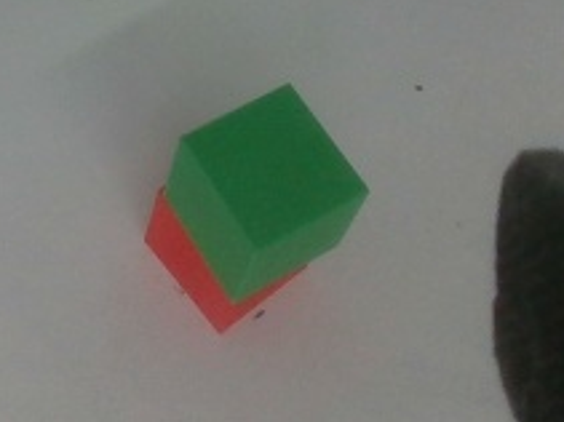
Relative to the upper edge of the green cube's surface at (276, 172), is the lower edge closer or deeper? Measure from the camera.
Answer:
Closer
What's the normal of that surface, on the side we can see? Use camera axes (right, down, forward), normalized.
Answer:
[0.12, -0.35, -0.93]
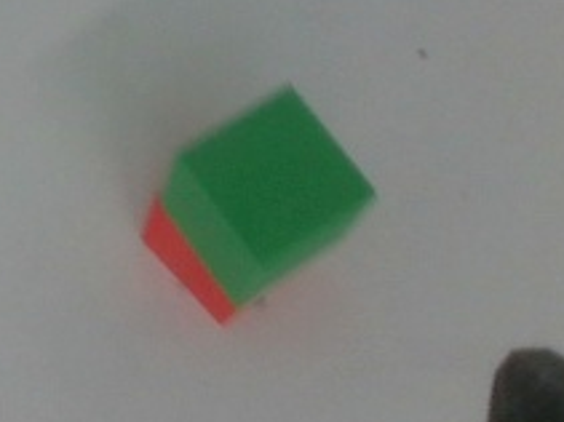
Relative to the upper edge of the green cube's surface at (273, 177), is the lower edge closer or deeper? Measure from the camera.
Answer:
Closer
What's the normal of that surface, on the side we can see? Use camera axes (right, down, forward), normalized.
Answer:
[0.16, -0.27, -0.95]
